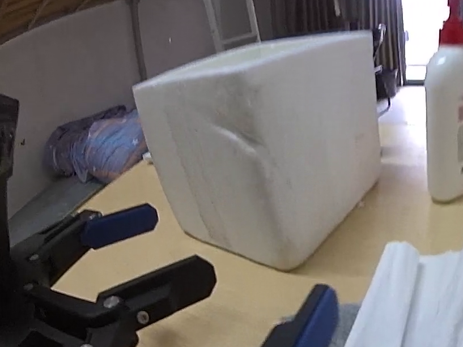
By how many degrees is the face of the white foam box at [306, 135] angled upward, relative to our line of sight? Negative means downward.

-7

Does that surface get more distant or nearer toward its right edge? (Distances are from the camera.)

more distant

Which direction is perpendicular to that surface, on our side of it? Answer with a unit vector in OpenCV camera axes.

(0.63, 0.12, -0.77)

